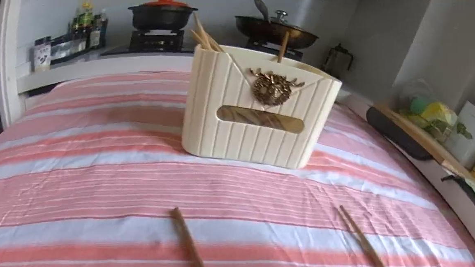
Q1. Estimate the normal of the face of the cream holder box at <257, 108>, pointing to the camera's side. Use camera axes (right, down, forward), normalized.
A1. [0.09, 0.41, -0.91]

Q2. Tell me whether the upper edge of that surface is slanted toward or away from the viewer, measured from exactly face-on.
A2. Toward the viewer.

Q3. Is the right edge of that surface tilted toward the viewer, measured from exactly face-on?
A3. No.

